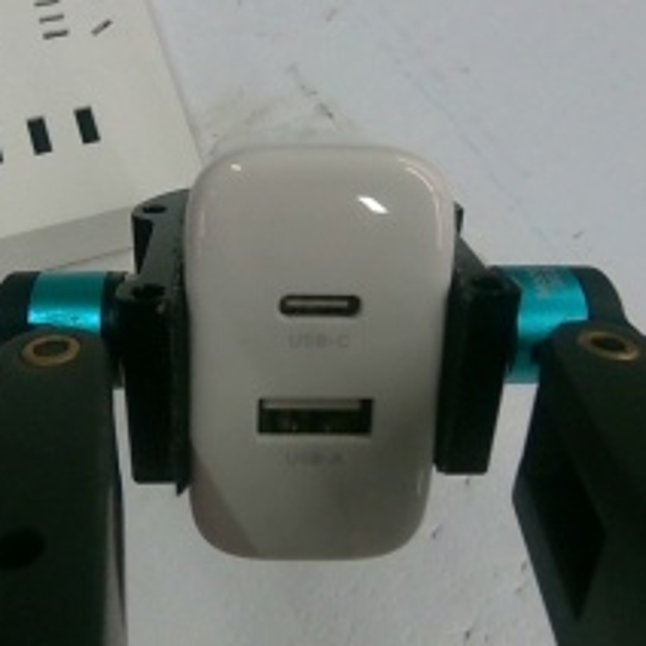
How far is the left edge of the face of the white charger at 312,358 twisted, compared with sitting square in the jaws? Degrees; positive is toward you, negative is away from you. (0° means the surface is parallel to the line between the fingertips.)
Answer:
-1
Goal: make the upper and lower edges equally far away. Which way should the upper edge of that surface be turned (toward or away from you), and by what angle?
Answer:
Turn it away from me by 18°
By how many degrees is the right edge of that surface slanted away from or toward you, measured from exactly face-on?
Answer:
Away by 6°
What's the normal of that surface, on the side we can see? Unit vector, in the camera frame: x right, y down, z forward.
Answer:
x=0.12, y=0.26, z=-0.96
